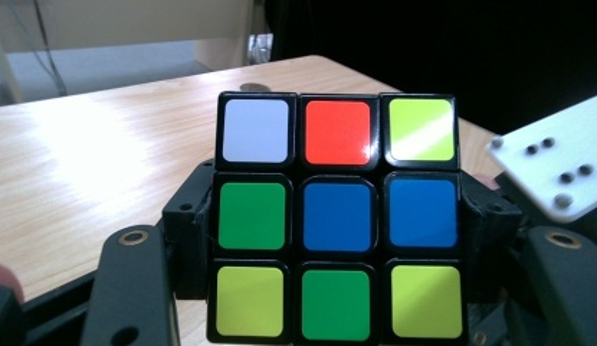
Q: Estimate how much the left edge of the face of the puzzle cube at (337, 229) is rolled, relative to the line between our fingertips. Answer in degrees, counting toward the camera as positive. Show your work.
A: Normal (right, down, forward): x=-0.05, y=-0.17, z=-0.98
Line between the fingertips: x=1.00, y=0.00, z=0.02
Result: -4
